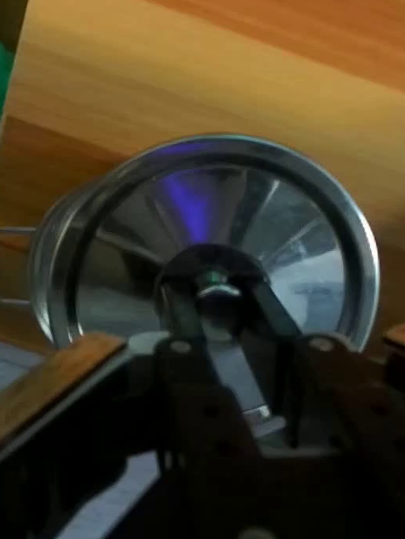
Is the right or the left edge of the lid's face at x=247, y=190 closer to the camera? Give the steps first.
Normal (right, down, forward): [0.14, 0.19, -0.97]
Result: Left
